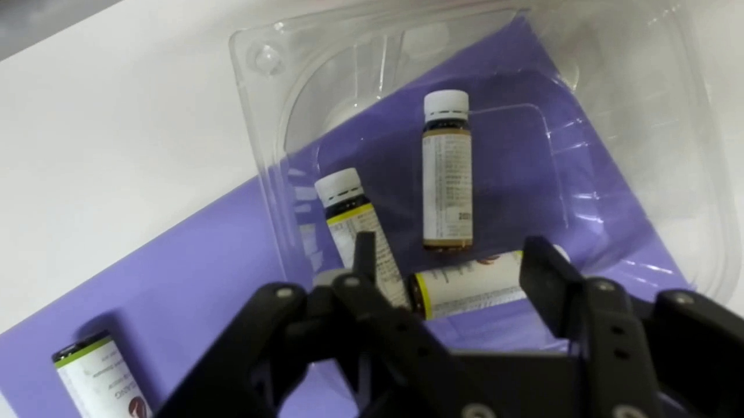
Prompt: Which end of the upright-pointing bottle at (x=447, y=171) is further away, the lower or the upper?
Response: Upper.

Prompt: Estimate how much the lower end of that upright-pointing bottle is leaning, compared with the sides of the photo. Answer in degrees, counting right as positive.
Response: 1

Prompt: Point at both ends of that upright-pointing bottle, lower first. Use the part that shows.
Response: (x=449, y=250) and (x=445, y=90)

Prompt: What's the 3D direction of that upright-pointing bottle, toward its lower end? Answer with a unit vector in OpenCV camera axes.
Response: (0.01, 0.99, -0.11)

